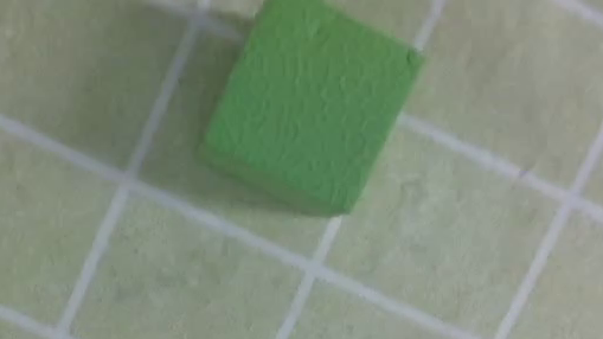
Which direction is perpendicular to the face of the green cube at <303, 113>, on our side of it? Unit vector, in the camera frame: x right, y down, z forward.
x=0.15, y=-0.11, z=-0.98
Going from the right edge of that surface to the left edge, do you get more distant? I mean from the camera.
No
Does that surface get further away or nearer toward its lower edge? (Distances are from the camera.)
Nearer
